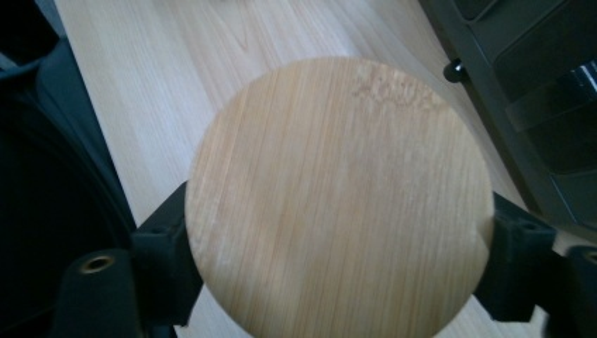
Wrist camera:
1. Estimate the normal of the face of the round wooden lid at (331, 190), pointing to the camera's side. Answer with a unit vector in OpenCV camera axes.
x=-0.02, y=-0.14, z=-0.99
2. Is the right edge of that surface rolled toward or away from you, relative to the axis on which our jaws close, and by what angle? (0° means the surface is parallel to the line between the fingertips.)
toward by 1 deg
